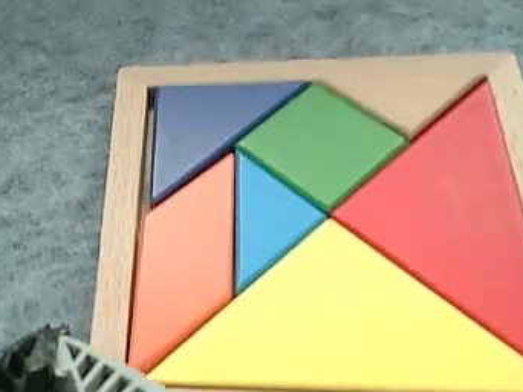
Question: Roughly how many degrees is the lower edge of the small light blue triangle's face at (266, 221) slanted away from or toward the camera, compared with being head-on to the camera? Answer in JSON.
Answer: {"direction": "toward", "degrees": 34}

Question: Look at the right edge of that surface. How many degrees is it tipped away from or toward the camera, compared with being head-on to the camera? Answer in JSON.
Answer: {"direction": "away", "degrees": 2}

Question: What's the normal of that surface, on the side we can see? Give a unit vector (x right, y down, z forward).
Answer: [0.02, -0.59, -0.81]

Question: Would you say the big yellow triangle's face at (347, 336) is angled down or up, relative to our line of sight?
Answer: Up

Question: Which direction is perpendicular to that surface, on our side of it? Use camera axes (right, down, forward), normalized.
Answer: [0.03, -0.59, -0.81]

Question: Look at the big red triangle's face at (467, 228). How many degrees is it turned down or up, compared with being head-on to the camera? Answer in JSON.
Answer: {"direction": "up", "degrees": 35}

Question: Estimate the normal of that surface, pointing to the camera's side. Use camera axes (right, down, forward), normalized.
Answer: [0.06, -0.59, -0.81]

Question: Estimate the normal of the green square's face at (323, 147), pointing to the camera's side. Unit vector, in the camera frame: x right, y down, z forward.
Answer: [0.03, -0.62, -0.79]

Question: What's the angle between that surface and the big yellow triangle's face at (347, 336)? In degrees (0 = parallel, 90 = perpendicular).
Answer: 2°

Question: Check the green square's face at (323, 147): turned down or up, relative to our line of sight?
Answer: Up

